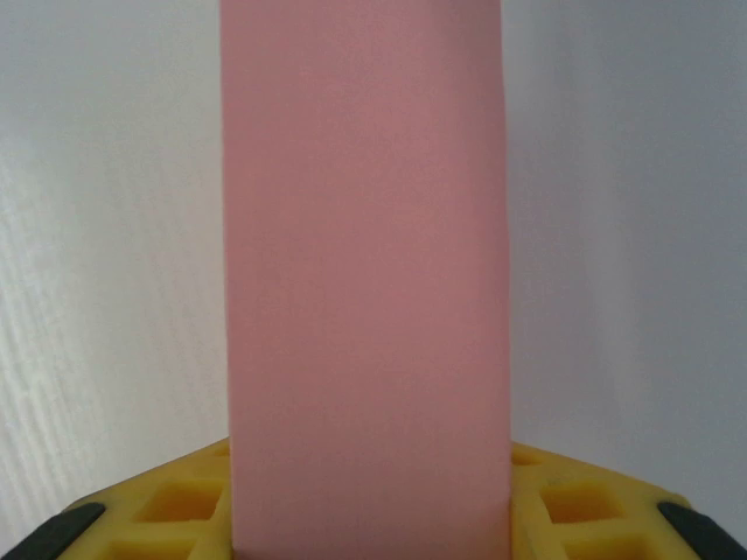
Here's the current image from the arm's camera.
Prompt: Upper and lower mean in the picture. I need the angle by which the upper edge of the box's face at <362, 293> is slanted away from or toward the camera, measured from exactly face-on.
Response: 2 deg toward.

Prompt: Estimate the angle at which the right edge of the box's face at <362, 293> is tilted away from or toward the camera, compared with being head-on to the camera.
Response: 3 deg away.

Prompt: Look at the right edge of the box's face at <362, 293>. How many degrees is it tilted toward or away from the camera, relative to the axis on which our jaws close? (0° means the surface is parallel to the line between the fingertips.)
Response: 5 deg away.

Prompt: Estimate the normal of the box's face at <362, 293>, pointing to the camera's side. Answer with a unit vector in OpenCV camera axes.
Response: [0.08, 0.01, -1.00]

